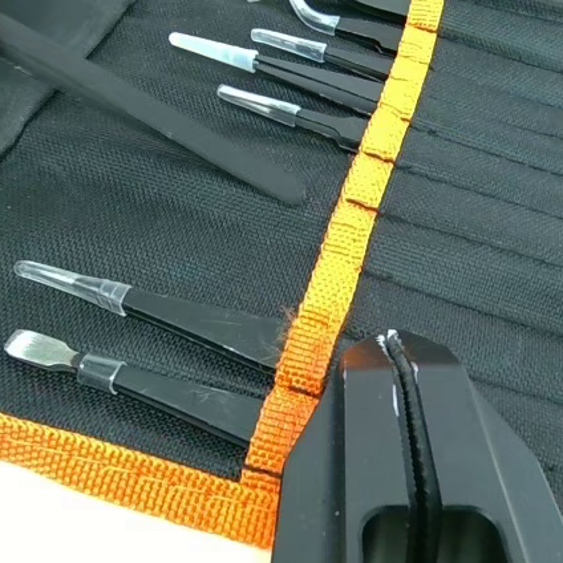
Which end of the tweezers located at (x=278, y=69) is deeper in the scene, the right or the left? left
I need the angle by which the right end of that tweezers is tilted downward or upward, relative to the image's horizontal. 17° down
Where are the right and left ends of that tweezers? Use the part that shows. (x=379, y=100) and (x=169, y=36)
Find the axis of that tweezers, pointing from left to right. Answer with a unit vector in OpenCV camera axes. [0.93, 0.31, -0.19]
